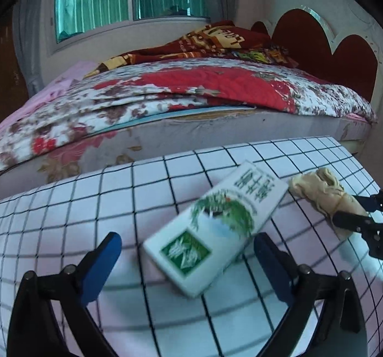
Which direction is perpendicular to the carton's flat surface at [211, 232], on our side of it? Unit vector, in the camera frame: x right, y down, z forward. [-0.02, -0.67, -0.75]
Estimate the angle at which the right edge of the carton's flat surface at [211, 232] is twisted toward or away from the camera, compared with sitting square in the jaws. 3° toward the camera
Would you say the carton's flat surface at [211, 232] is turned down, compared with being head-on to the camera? no
